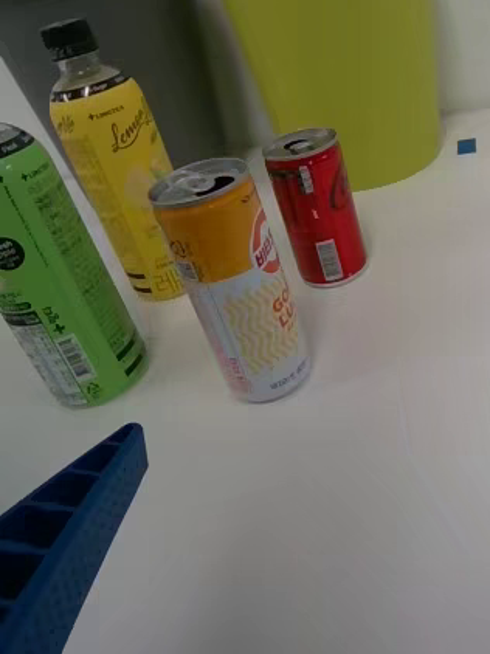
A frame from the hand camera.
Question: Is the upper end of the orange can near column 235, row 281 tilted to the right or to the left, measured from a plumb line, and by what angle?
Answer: 2 degrees right

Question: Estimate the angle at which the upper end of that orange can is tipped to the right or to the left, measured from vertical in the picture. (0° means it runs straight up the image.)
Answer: 19 degrees left

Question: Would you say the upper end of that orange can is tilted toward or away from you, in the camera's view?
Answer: toward

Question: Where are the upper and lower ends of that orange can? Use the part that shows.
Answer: column 194, row 162 and column 275, row 398

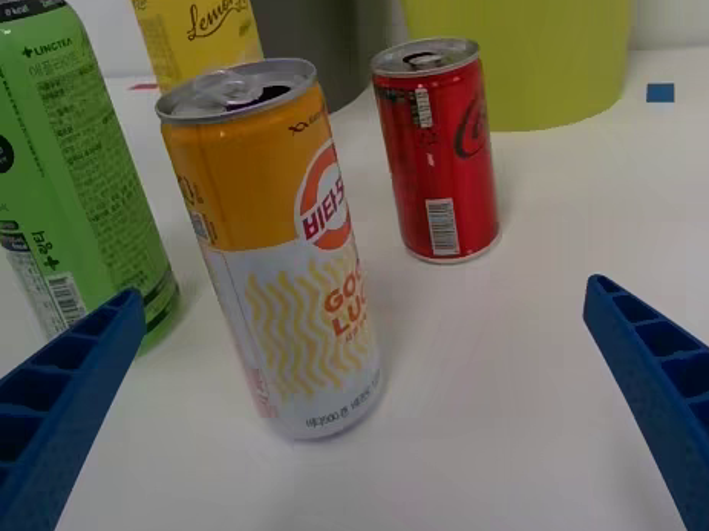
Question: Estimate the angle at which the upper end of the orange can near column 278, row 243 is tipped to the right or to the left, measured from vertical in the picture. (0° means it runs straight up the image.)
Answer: 16 degrees left

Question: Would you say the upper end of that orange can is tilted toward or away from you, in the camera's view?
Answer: toward

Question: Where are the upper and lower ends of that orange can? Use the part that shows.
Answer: column 229, row 68 and column 332, row 433

